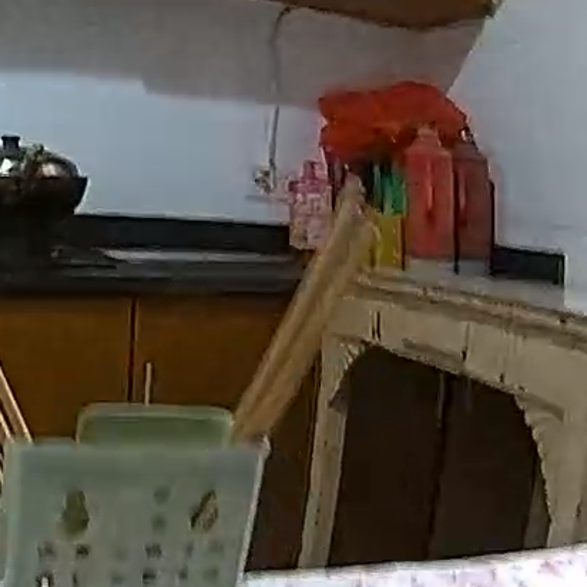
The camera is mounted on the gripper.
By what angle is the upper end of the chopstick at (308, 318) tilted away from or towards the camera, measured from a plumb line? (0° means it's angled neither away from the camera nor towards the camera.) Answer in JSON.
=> {"direction": "away", "degrees": 2}
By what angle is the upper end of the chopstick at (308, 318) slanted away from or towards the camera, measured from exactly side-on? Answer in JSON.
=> {"direction": "towards", "degrees": 3}
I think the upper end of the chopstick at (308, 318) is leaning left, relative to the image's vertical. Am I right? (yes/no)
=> no
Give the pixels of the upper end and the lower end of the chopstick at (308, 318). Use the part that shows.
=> (368, 188) and (239, 445)
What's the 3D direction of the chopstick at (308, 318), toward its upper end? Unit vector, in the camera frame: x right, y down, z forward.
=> (0.48, -0.87, -0.04)
